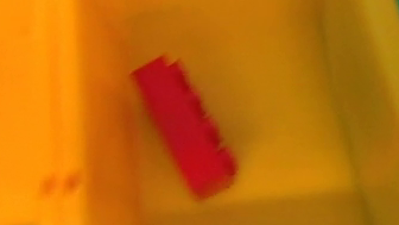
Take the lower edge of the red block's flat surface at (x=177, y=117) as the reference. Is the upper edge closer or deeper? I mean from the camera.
deeper
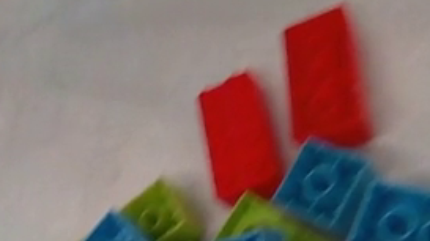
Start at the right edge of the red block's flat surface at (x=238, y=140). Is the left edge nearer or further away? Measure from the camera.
further away
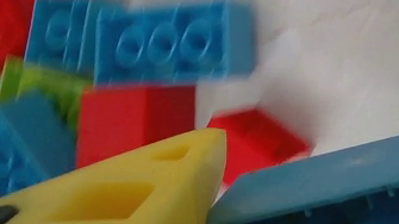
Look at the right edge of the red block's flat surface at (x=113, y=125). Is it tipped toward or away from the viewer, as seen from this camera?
toward the viewer
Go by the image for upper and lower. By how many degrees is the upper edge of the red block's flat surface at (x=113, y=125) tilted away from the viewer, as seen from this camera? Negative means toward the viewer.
-5
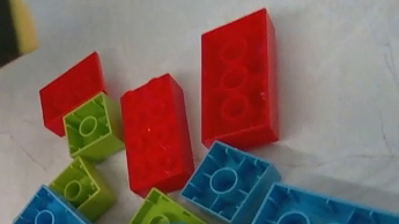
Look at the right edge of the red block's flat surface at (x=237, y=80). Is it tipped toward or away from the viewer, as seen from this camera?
toward the viewer
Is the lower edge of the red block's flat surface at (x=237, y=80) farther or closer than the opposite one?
closer
